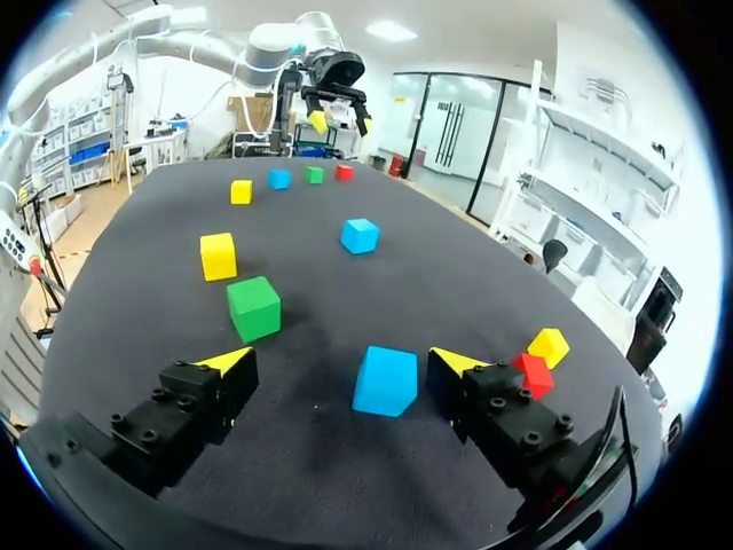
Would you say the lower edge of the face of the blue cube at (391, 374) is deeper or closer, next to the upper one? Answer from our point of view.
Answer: Closer.
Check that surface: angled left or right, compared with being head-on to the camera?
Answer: Right.
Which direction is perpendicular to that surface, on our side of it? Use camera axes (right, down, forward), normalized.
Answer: (0.20, -0.80, -0.57)
